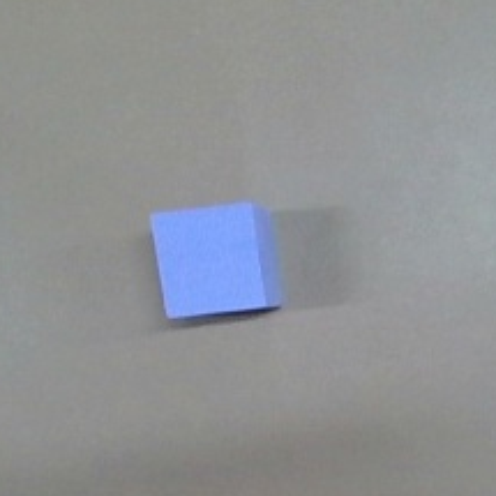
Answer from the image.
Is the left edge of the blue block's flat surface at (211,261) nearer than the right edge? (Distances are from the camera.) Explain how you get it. Normal (right, down, forward): [-0.22, 0.01, -0.98]
Result: no
